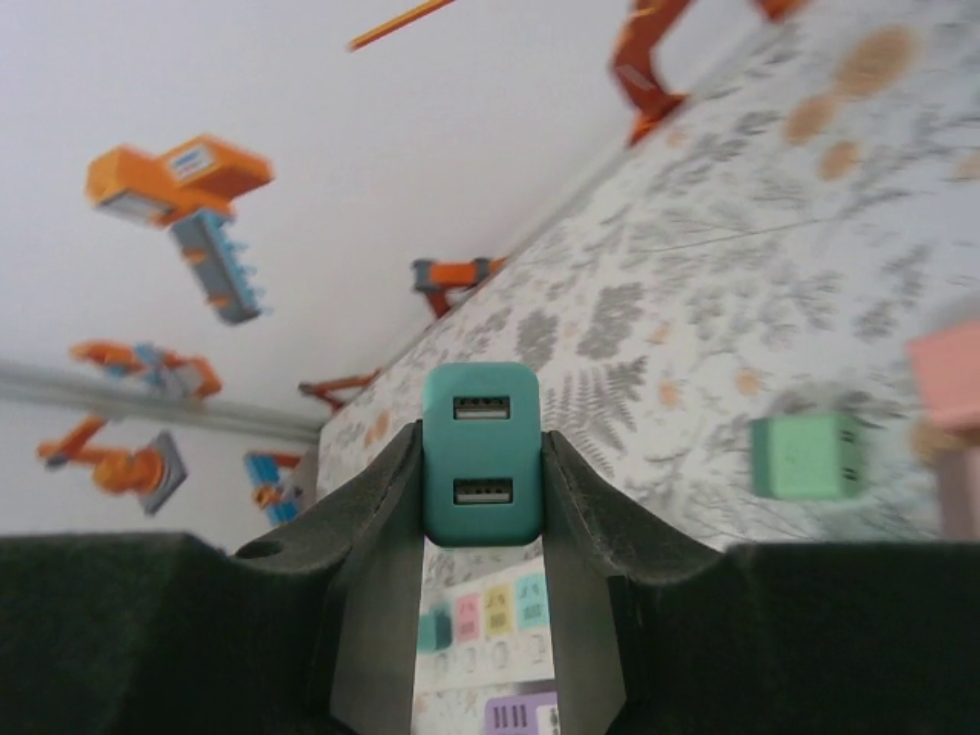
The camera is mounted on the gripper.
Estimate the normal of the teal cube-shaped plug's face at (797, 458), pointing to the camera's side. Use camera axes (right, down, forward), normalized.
x=-0.78, y=-0.21, z=-0.59
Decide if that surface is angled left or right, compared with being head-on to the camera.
Left
